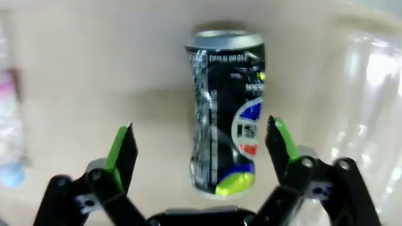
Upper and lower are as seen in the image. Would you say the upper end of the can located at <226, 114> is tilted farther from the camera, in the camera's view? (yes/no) no
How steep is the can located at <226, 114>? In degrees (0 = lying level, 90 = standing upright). 1°
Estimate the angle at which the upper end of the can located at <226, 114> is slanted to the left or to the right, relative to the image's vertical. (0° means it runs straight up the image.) 2° to the right
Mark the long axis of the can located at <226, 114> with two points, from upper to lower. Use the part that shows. <228, 29> and <221, 198>
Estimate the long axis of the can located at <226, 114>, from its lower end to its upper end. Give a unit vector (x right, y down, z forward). [0.00, -0.92, -0.38]
